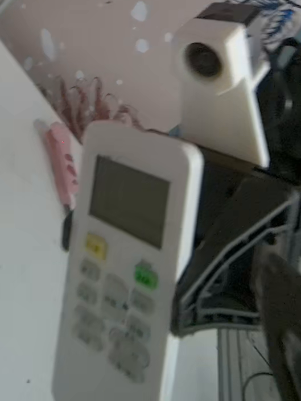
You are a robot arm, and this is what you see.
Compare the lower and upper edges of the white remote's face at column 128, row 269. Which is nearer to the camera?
upper
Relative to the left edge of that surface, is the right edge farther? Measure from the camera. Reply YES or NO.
NO
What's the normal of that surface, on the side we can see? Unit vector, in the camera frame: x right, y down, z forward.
(-0.45, 0.21, -0.87)
